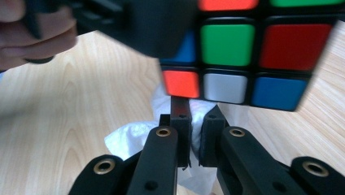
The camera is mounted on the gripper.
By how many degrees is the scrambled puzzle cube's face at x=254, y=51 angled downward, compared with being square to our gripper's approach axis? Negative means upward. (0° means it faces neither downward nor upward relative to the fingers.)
28
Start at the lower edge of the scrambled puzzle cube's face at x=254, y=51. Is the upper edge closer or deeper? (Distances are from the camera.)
closer
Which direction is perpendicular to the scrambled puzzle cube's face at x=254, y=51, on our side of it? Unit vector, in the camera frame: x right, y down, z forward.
x=-0.32, y=0.68, z=-0.66
